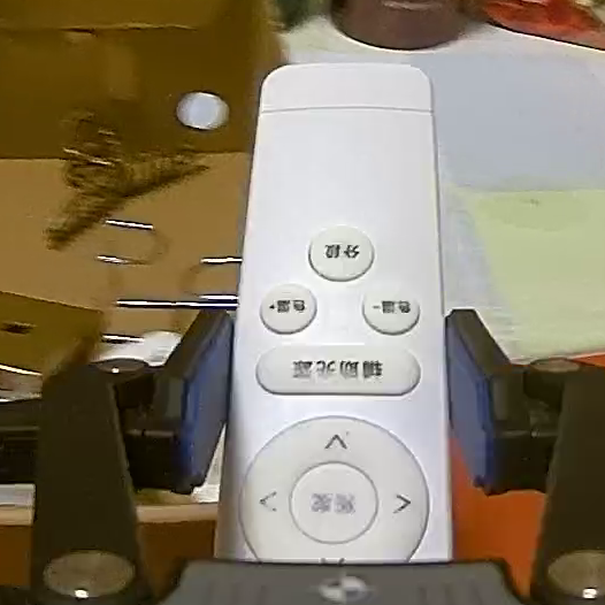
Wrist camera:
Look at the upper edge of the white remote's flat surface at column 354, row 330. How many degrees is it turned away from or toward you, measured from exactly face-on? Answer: Away from me by 28°.
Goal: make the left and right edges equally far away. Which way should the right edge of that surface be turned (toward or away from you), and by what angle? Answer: 0°.
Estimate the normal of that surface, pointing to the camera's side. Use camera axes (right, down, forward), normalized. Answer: x=-0.05, y=-0.50, z=-0.87
